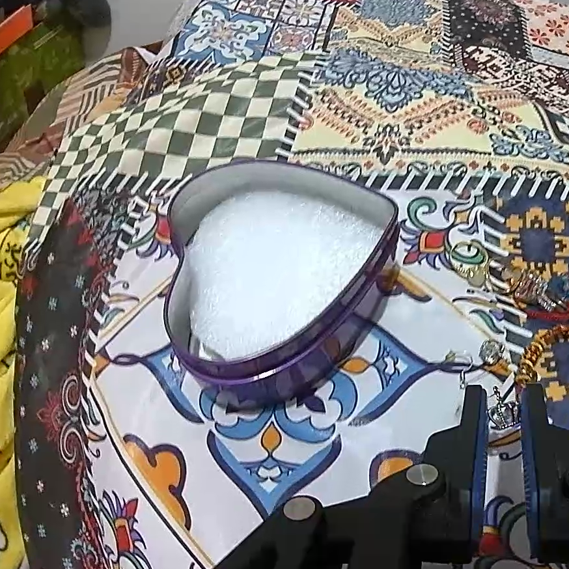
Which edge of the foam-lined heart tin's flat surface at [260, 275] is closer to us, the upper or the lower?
Lower.

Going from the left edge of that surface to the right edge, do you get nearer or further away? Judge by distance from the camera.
Nearer.

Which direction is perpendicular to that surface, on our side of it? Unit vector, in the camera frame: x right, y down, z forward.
x=-0.21, y=-0.59, z=-0.78

